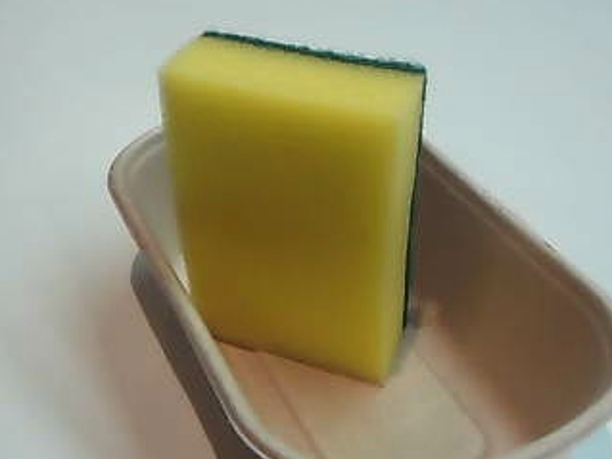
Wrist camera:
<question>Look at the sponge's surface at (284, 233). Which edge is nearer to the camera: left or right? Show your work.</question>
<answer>Normal (right, down, forward): (-0.35, 0.61, -0.71)
Result: Right.</answer>
